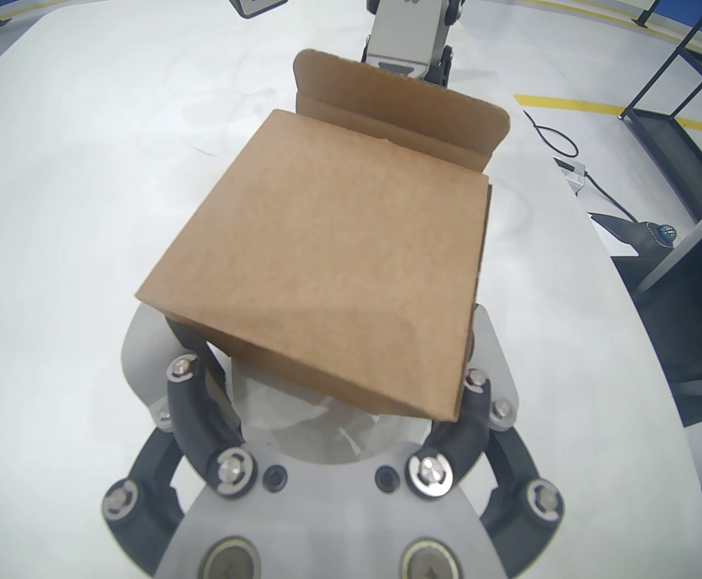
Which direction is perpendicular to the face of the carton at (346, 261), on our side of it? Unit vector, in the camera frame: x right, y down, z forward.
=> (0.12, -0.39, -0.91)
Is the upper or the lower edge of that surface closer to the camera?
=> the lower edge
